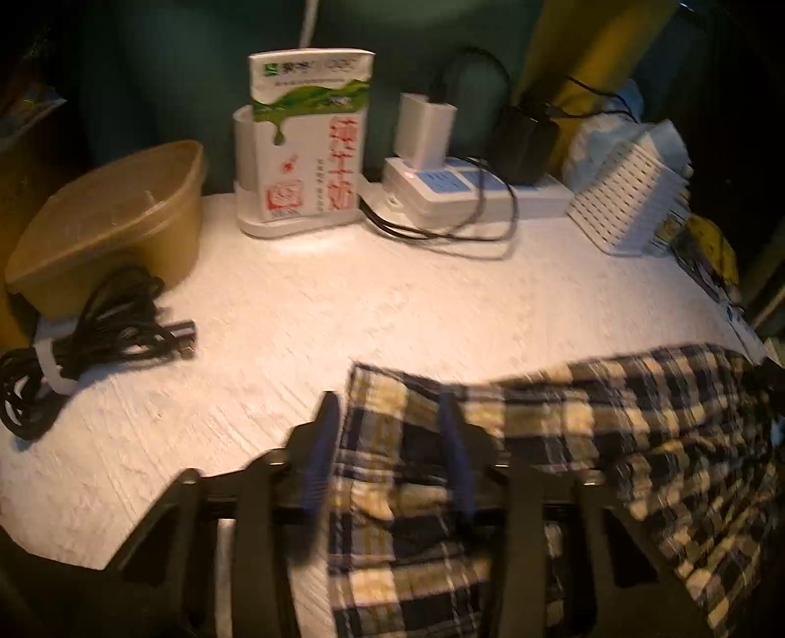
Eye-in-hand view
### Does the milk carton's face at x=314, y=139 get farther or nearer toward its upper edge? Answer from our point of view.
nearer

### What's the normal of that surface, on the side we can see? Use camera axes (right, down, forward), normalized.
[0.33, 0.76, -0.56]

